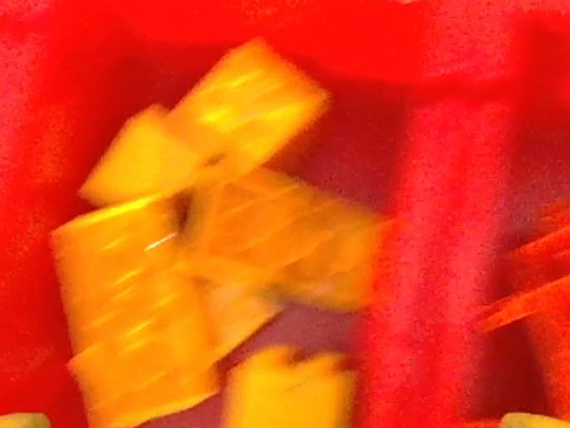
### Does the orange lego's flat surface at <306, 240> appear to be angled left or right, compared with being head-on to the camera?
right

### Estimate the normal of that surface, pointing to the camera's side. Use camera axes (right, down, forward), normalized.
[0.46, -0.08, -0.89]

